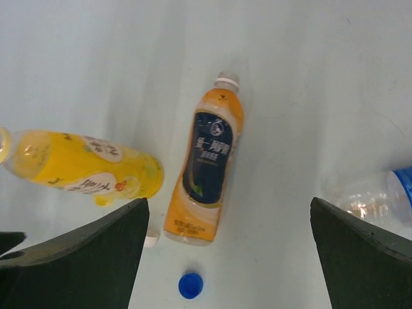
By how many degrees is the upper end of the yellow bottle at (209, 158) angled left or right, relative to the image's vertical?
right by 14 degrees
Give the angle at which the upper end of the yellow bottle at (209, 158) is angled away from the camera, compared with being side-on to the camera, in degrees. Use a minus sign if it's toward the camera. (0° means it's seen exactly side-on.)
9
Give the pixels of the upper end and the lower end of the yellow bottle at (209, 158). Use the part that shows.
(230, 73) and (188, 243)
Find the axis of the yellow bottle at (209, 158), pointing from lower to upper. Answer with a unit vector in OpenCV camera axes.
[0.24, -0.96, 0.15]
